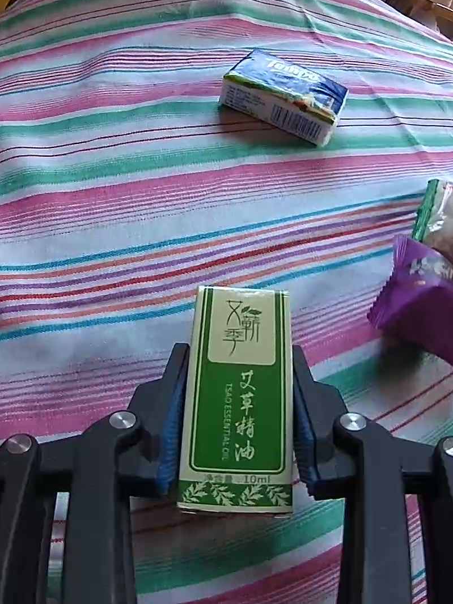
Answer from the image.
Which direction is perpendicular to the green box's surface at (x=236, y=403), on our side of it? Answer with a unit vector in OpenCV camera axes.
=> (-0.03, -0.54, -0.84)
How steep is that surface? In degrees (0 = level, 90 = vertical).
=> 13 deg.
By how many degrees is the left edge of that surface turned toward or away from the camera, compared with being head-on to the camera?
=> 0 deg.
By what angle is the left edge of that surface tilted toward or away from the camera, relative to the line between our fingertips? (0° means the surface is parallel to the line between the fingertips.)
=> 1 deg away.
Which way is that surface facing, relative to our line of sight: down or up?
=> Up.
